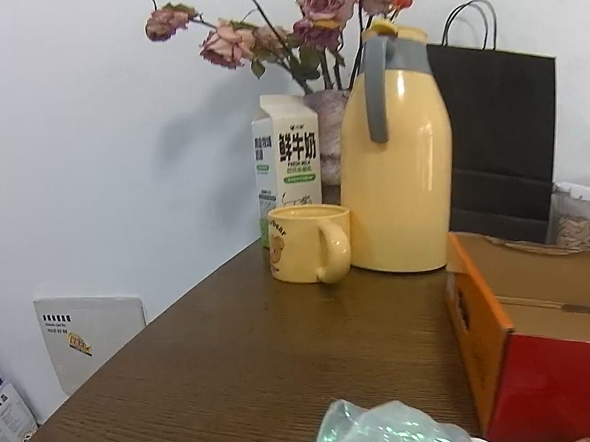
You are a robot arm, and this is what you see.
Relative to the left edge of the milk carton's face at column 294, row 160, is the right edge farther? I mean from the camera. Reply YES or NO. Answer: YES
